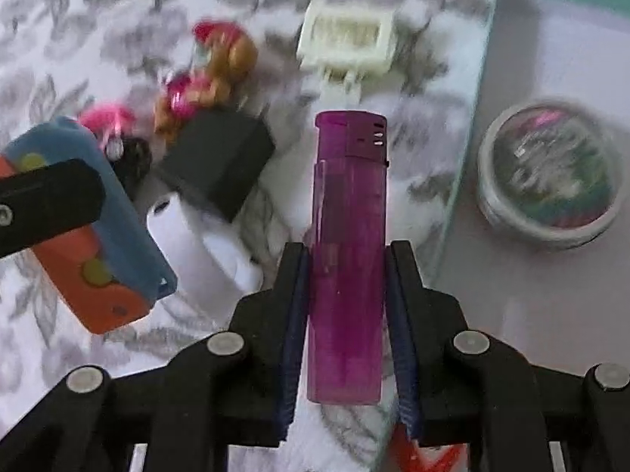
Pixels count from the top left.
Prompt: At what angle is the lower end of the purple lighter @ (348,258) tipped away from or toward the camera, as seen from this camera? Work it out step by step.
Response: Ends: lower (342,404); upper (354,111)
Axis, upper to lower (right, down, forward): x=-0.05, y=1.00, z=-0.05
Result: 0 degrees

